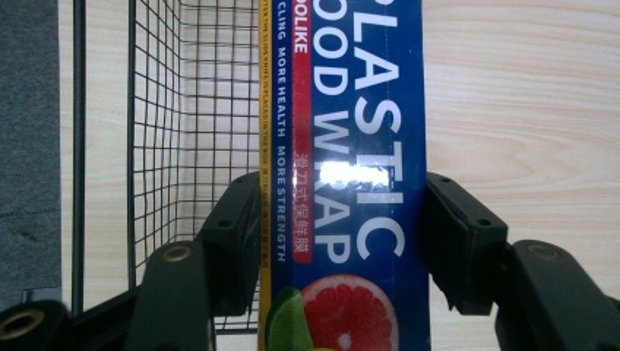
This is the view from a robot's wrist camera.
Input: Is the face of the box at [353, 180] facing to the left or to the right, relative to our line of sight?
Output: To the right.
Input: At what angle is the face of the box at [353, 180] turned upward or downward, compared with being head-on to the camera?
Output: 5 degrees upward.
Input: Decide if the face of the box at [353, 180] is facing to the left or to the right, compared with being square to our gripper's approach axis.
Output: To the right.
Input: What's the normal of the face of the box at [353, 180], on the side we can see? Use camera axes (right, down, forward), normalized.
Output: x=0.16, y=-0.09, z=-0.98
